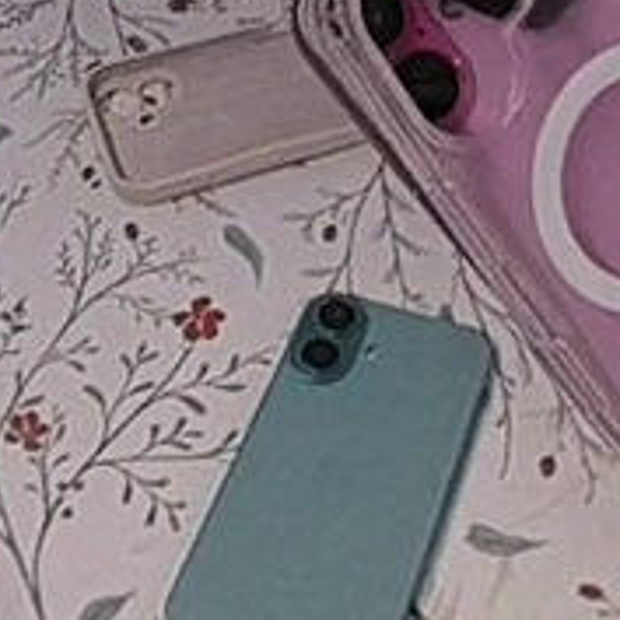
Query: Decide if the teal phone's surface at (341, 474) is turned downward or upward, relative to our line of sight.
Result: Up.
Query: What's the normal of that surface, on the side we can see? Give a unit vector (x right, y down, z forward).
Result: x=0.00, y=-0.55, z=-0.84
